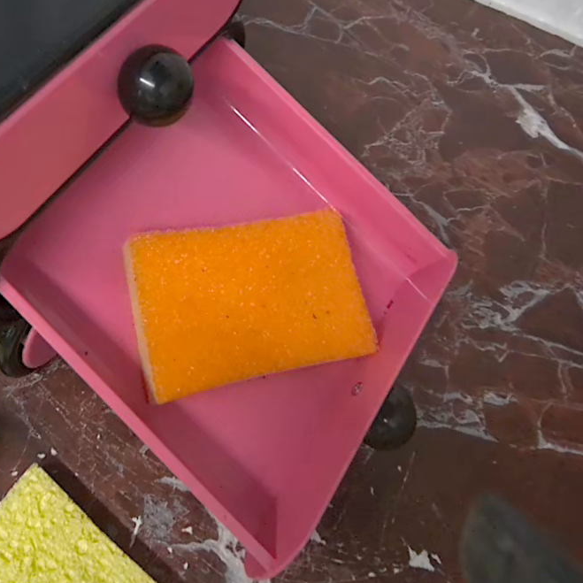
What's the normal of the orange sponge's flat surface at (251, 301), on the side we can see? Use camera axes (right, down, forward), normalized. x=0.42, y=-0.25, z=-0.87
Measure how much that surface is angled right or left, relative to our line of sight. right by 22°
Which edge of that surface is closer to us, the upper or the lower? lower
